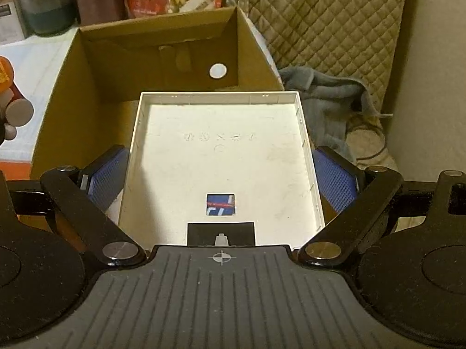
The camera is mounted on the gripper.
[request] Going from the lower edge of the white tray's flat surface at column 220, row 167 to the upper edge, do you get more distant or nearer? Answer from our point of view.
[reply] more distant
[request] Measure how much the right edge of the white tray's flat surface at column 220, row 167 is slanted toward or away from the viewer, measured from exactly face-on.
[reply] away from the viewer by 2 deg
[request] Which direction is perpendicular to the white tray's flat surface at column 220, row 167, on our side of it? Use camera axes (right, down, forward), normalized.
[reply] x=0.06, y=-0.50, z=-0.87
